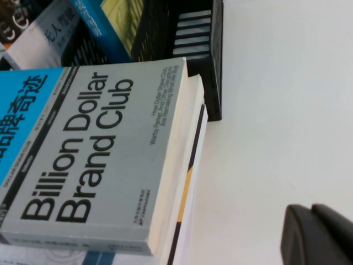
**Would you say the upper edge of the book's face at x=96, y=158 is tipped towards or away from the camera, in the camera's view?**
Away.

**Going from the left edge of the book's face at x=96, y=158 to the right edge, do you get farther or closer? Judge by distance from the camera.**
Closer.

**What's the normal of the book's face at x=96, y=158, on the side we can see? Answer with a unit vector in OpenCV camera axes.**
x=-0.20, y=-0.63, z=-0.75

